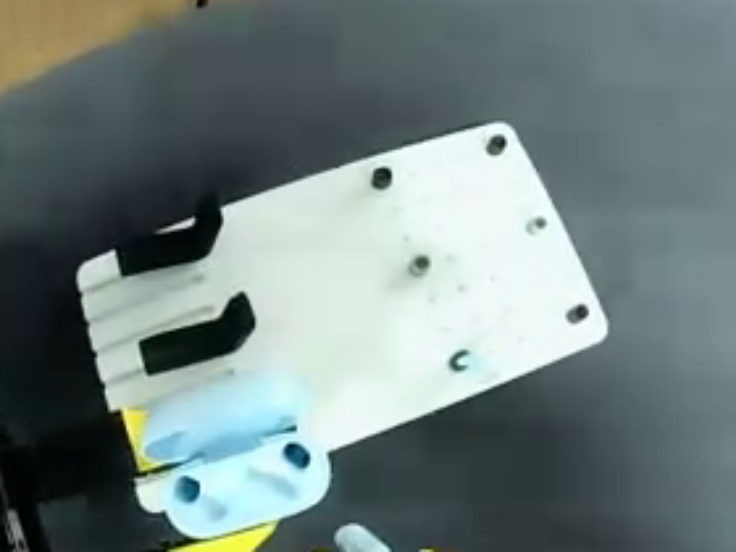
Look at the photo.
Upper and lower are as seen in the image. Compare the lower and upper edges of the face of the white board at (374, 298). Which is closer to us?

lower

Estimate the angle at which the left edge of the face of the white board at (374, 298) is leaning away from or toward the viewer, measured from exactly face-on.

4 degrees toward

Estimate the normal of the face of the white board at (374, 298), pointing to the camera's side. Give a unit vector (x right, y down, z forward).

x=0.05, y=-0.31, z=-0.95

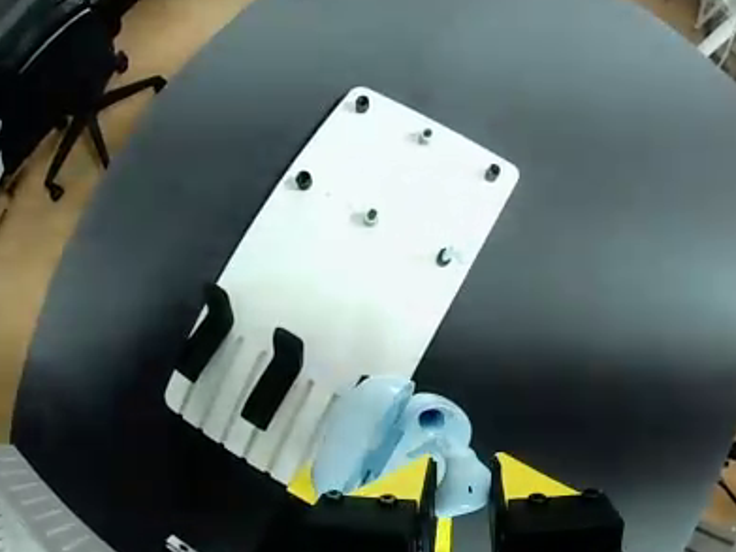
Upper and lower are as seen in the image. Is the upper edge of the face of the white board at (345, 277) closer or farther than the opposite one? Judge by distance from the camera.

farther

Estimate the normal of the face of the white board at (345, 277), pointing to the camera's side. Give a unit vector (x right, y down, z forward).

x=-0.03, y=-0.22, z=-0.98

